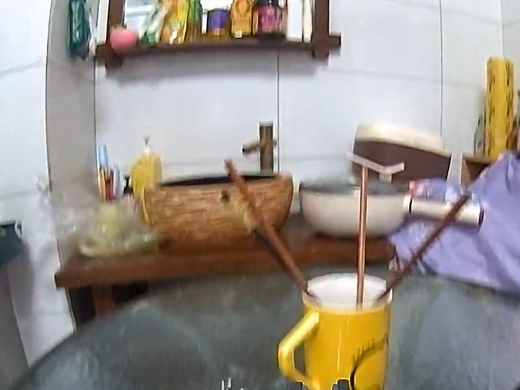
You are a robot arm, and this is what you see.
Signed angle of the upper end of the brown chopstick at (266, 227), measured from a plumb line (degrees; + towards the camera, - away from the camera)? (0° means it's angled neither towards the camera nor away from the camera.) -10
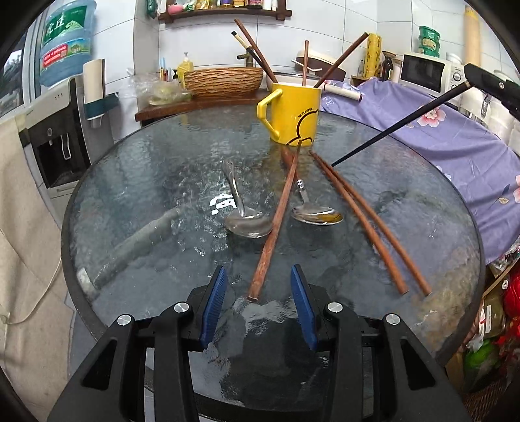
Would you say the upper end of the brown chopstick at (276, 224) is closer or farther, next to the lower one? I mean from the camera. Farther
